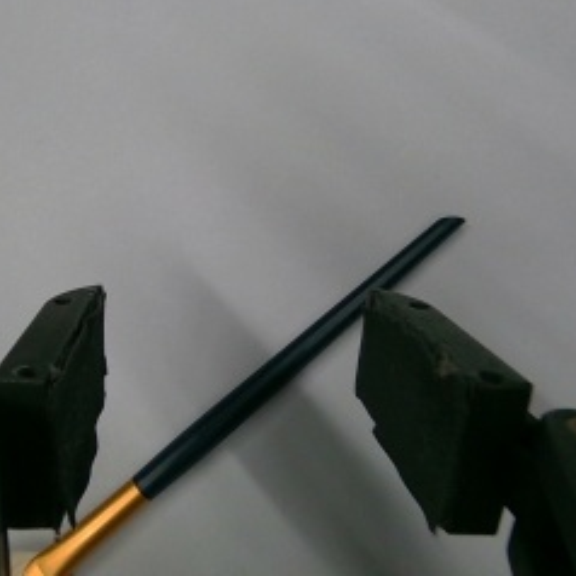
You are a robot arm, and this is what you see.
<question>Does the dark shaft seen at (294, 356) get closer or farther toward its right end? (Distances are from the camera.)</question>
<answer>farther</answer>
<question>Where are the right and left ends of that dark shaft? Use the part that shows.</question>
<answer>(457, 216) and (139, 489)</answer>
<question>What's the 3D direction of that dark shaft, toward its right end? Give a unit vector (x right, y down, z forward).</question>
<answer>[0.74, -0.64, 0.21]</answer>
